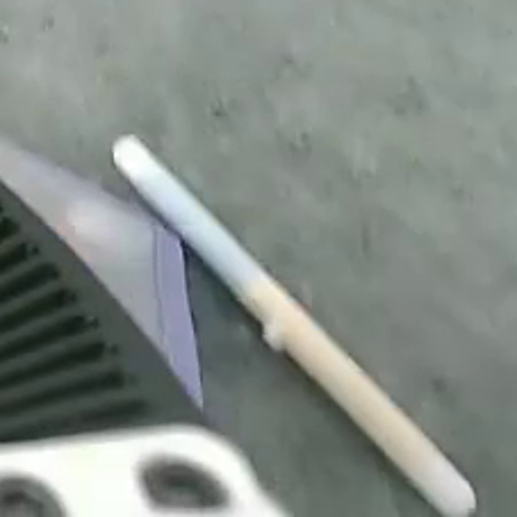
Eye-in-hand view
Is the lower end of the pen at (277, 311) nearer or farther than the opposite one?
Nearer.
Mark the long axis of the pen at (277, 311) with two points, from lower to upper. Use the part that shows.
(469, 516) and (116, 141)
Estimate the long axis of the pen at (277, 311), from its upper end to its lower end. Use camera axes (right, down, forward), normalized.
[0.67, 0.72, -0.20]
